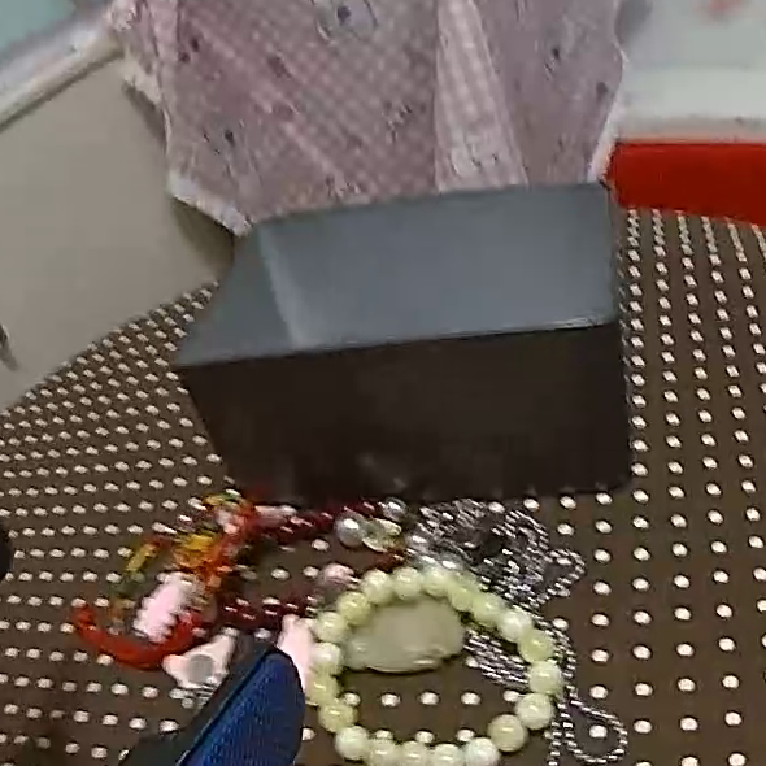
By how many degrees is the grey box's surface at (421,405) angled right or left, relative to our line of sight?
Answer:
10° left.
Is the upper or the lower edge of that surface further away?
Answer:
Lower.
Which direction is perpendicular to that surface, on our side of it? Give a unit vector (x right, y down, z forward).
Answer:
x=-0.18, y=0.63, z=-0.76
